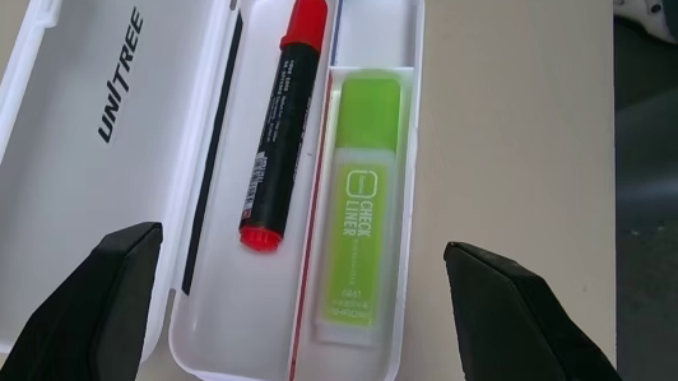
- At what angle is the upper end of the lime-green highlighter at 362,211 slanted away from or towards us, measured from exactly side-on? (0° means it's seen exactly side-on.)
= away from us by 20 degrees
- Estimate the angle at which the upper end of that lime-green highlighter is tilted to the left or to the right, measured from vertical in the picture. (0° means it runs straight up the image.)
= to the right by 4 degrees
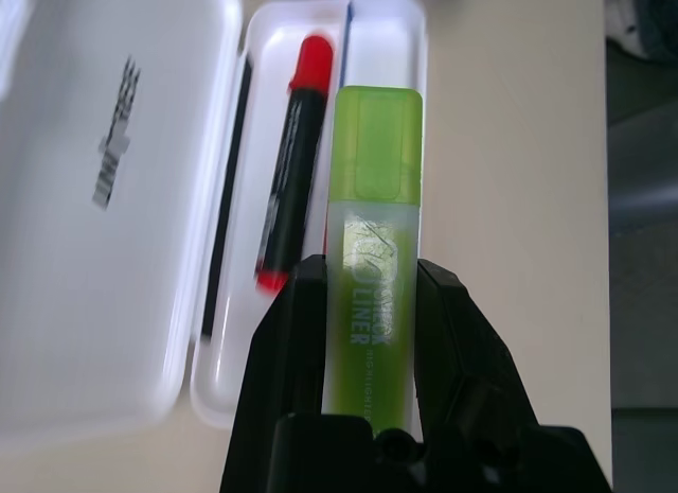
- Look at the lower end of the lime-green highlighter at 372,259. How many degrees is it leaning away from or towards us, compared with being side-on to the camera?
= towards us by 4 degrees
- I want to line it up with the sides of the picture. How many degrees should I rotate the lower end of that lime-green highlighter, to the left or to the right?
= turn it to the right by 2 degrees
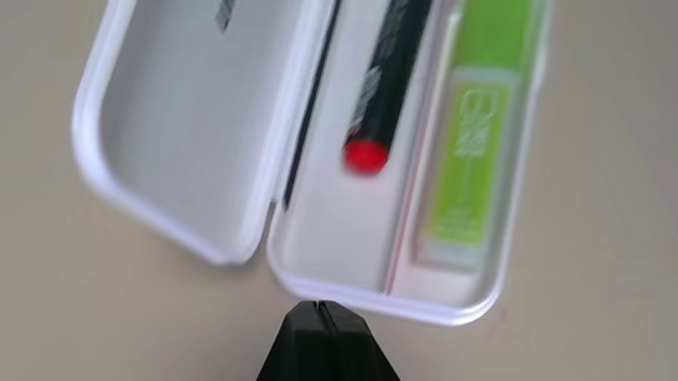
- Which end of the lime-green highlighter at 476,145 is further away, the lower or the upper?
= the upper end
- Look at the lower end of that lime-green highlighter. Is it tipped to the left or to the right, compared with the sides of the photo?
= to the left
